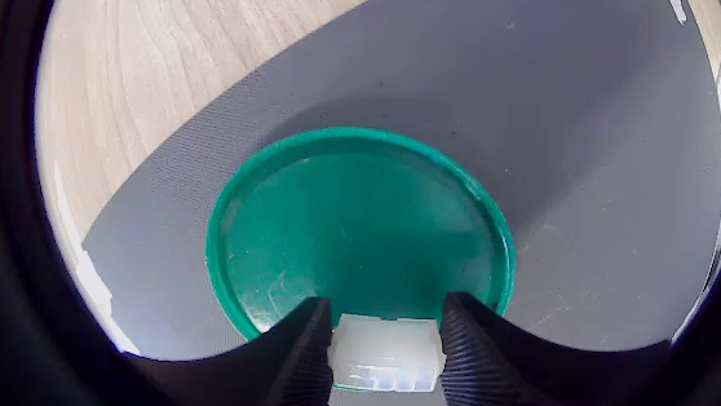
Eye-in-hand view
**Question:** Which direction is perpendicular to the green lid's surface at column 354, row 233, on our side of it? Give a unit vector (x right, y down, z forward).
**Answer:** [-0.04, 0.21, -0.98]

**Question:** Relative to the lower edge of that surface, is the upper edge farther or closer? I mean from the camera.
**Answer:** Closer

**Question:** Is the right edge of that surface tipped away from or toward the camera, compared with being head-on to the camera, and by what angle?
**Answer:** Toward by 4 degrees

